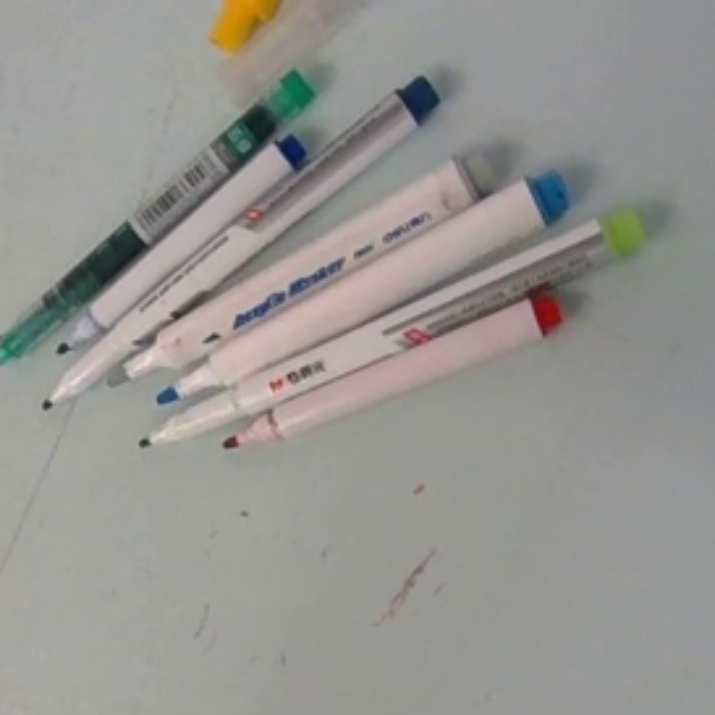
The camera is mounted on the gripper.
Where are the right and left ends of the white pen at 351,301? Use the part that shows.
567,190 and 158,400
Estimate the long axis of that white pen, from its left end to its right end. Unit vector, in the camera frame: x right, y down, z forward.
(0.89, -0.42, -0.17)
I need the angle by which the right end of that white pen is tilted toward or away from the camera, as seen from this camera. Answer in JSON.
{"direction": "toward", "degrees": 9}
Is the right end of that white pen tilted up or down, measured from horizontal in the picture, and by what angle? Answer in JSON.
{"direction": "up", "degrees": 27}
